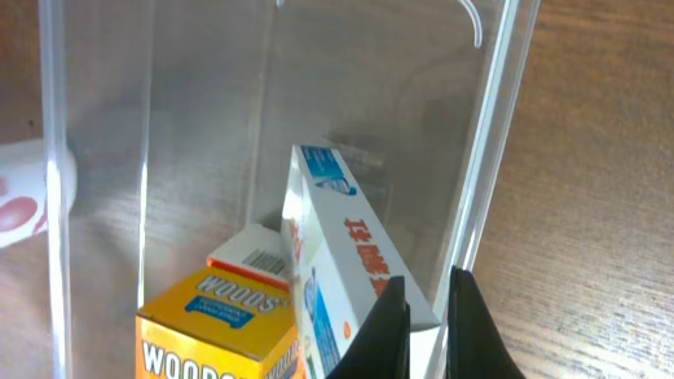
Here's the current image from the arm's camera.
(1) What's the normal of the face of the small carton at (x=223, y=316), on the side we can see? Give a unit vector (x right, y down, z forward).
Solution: (0.12, -0.90, -0.42)
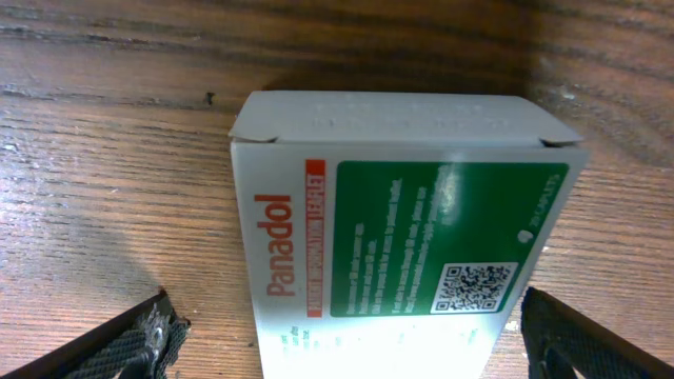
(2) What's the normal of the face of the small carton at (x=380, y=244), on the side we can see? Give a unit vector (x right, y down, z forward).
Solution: (0.04, 0.55, -0.84)
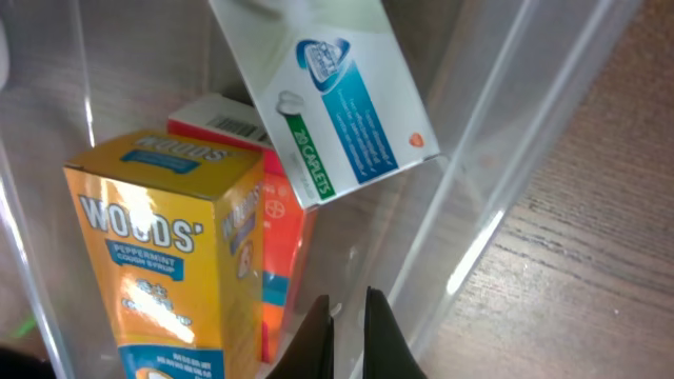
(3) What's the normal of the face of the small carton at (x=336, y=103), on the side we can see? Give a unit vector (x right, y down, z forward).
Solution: (-0.12, 0.19, -0.98)
